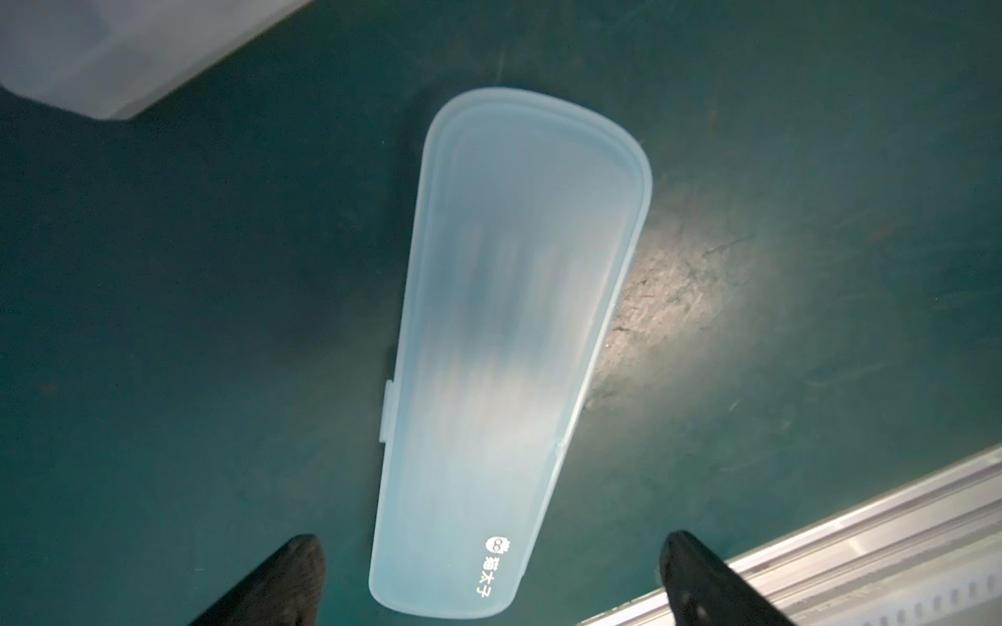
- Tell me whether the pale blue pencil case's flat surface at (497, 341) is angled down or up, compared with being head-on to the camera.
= down
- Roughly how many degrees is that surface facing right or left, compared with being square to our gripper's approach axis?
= 3° right
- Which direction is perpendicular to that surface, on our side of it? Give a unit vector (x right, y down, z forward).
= x=0.07, y=0.34, z=-0.94
